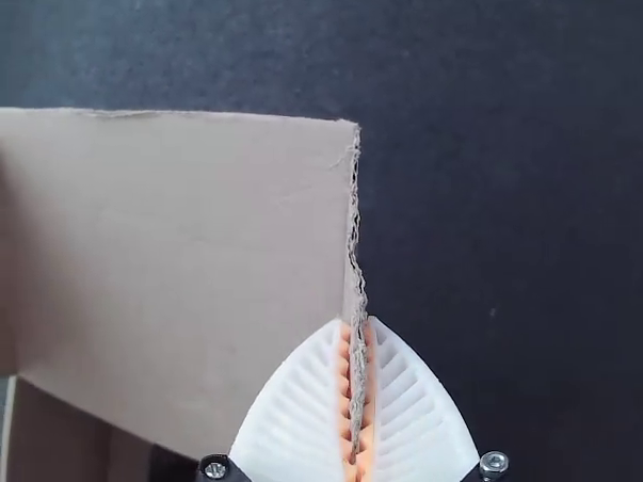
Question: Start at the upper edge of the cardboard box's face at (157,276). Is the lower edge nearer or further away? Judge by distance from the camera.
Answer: further away

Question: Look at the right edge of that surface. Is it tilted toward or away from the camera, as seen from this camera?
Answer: toward the camera

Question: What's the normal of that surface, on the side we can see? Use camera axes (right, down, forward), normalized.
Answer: [-0.36, 0.17, -0.92]

